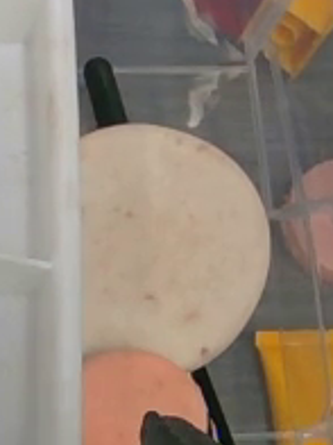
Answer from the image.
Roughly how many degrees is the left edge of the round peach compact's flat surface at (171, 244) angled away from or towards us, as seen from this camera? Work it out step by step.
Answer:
Normal (right, down, forward): x=0.08, y=-0.26, z=-0.96
Result: 5 degrees towards
